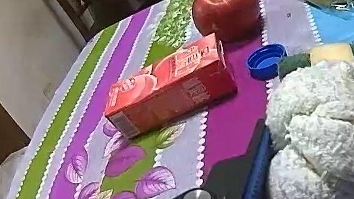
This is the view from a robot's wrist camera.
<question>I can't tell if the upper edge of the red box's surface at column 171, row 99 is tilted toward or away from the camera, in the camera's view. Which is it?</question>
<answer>Toward.</answer>
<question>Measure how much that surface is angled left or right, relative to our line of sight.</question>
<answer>3° left.</answer>
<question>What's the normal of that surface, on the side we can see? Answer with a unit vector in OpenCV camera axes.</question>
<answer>[-0.04, 0.52, -0.85]</answer>
